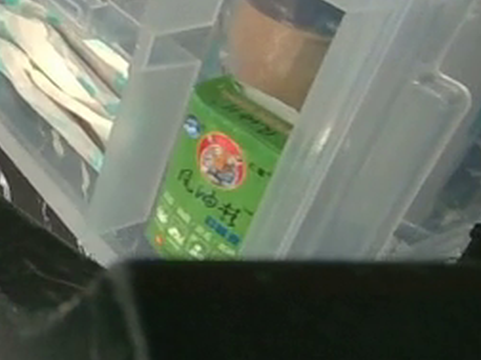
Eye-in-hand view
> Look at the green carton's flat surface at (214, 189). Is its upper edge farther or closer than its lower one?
Closer.
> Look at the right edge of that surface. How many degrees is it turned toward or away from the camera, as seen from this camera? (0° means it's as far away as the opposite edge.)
45° toward.
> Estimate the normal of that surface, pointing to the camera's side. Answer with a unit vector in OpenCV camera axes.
[-0.66, 0.24, -0.71]
